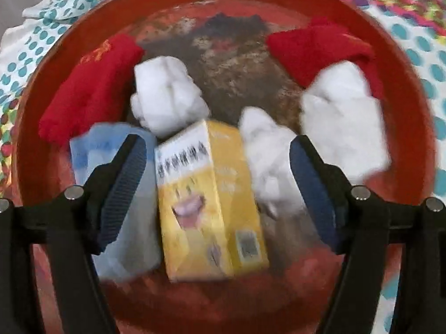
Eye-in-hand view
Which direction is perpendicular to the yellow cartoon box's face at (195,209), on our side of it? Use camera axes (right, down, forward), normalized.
[-0.61, -0.09, -0.79]
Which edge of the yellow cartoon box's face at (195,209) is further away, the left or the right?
The left edge.
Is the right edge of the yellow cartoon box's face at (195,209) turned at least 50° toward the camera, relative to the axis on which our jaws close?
No.
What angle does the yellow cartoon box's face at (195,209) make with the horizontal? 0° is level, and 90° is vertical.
37°.
